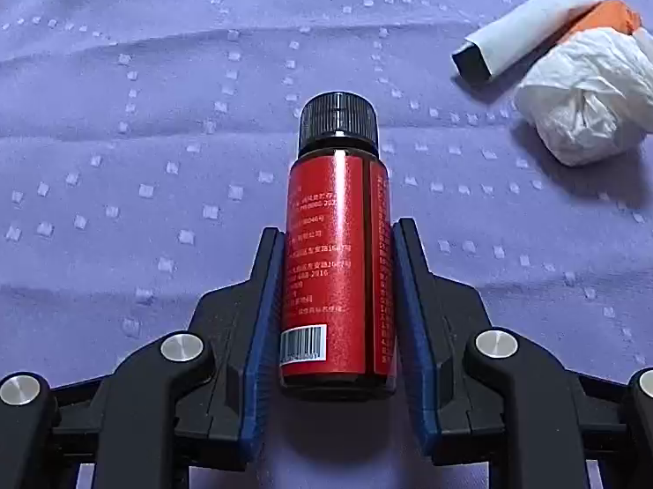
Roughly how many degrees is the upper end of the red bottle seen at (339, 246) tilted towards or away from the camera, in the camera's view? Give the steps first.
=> Ends: upper (341, 92); lower (336, 399)
Axis, lower to upper (right, down, forward): [0.03, -0.92, 0.39]
Result: Away from the camera by 25 degrees.
